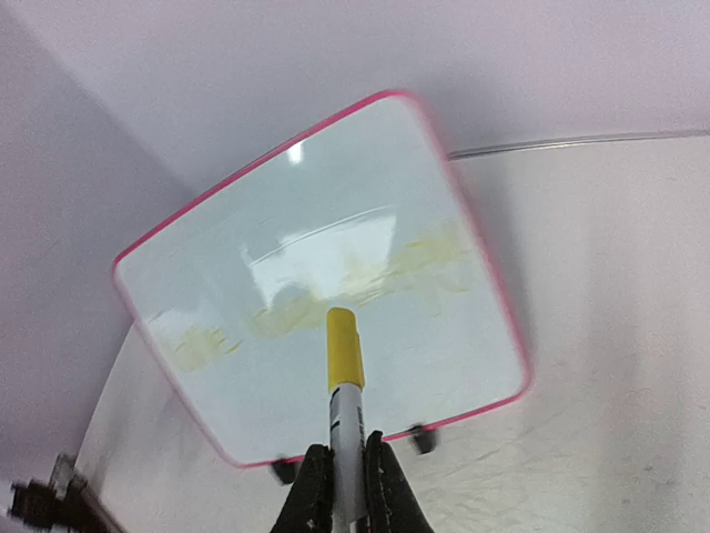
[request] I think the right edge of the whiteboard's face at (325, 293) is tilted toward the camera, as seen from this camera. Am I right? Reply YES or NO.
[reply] YES
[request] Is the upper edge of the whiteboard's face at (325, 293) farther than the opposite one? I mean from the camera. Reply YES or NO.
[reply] NO
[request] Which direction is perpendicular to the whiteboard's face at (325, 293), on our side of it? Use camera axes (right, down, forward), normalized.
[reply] (-0.23, 0.31, -0.92)
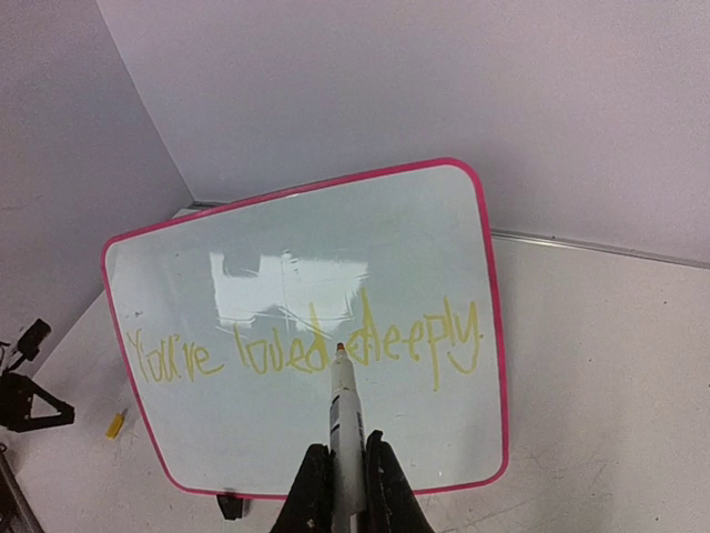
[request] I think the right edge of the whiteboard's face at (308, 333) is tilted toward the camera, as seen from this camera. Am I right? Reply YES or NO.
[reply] YES
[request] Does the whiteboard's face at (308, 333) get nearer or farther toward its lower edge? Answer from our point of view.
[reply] farther
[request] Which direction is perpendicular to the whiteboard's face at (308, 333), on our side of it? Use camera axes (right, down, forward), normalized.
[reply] (-0.16, 0.14, -0.98)
